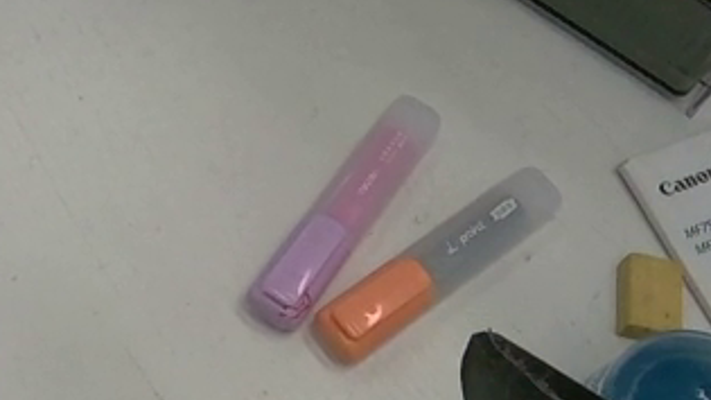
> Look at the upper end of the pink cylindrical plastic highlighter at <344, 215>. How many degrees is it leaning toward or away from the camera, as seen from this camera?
Away by 34°.
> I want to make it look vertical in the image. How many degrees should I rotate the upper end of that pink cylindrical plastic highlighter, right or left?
Turn it left by 37°.
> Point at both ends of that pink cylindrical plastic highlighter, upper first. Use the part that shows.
<426, 105> and <264, 322>
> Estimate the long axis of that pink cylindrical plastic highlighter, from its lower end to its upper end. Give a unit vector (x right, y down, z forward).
[0.49, -0.67, 0.56]
